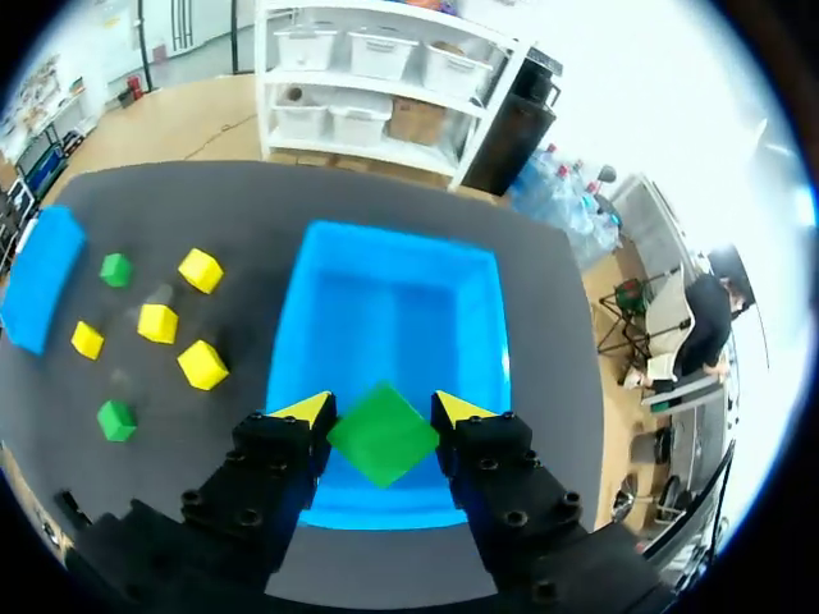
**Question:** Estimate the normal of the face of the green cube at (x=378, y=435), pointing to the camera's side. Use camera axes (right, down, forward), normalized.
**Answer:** (0.12, -0.34, -0.93)

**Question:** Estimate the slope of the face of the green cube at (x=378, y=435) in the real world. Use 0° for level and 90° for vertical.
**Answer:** 9°

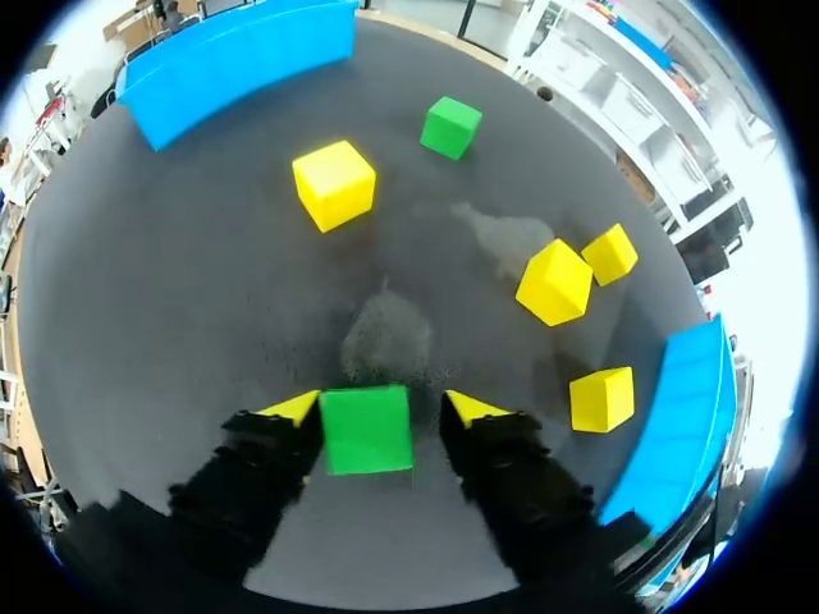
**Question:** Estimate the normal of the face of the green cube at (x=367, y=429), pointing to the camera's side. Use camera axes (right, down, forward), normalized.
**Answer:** (0.17, -0.22, -0.96)

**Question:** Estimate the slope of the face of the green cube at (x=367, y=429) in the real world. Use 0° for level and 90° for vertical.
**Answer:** 2°

